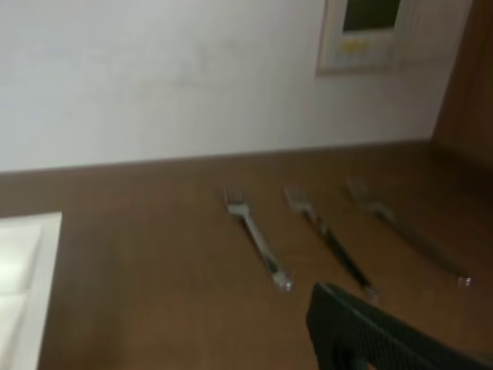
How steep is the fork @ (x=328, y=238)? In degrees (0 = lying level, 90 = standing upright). 1 degree.
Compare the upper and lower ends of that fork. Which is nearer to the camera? Lower.
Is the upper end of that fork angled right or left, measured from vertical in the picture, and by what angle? 39 degrees left.
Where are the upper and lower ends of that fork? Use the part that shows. (x=287, y=186) and (x=376, y=297)
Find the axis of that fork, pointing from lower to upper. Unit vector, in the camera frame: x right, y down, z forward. (-0.26, -0.47, 0.84)
